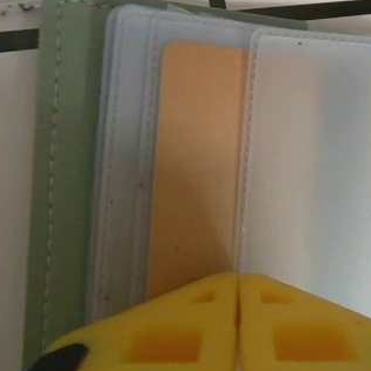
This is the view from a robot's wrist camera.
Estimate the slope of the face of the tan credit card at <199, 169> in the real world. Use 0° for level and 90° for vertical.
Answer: 2 deg
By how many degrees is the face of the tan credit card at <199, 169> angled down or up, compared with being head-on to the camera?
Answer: down by 7 deg
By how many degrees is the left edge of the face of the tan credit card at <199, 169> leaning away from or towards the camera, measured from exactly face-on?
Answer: towards by 17 deg
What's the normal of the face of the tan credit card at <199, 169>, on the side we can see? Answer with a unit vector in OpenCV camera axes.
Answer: (0.27, 0.14, -0.95)
